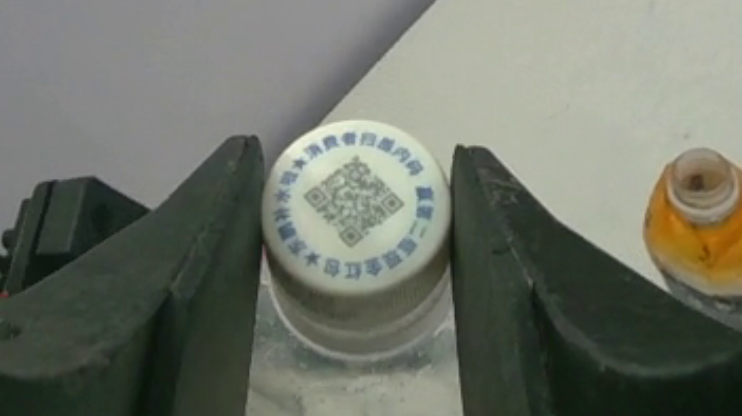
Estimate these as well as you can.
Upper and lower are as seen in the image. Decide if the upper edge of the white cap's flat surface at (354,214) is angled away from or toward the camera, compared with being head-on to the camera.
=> away from the camera
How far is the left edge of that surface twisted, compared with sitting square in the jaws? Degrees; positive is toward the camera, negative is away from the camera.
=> -1
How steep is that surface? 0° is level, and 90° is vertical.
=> 24 degrees
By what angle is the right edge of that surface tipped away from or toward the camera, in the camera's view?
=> toward the camera by 2 degrees
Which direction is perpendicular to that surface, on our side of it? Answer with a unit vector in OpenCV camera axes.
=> [-0.02, -0.41, -0.91]
